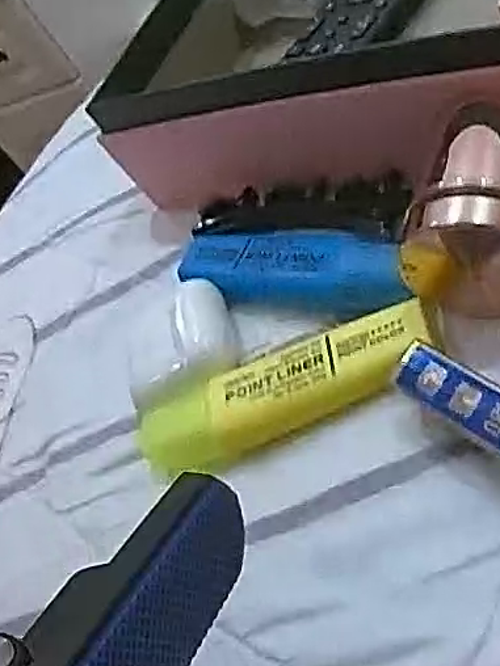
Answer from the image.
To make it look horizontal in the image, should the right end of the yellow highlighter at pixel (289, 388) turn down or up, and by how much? turn it down by 25°
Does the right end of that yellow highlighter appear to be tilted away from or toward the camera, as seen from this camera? toward the camera
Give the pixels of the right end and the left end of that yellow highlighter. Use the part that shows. (435, 318) and (143, 457)
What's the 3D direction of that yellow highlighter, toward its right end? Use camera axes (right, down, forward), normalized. [0.85, -0.42, -0.33]
